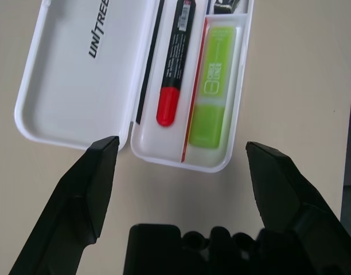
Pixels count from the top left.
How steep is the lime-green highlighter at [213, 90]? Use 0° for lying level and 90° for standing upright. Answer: 1°
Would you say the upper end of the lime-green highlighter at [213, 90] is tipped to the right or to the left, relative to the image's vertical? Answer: Right
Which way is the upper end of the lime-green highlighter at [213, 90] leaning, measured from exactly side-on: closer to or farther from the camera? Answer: Farther
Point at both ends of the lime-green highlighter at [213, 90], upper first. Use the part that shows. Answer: [223, 26] and [203, 147]
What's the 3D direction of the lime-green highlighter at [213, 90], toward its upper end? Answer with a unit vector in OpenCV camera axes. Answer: [0.18, -0.98, 0.11]
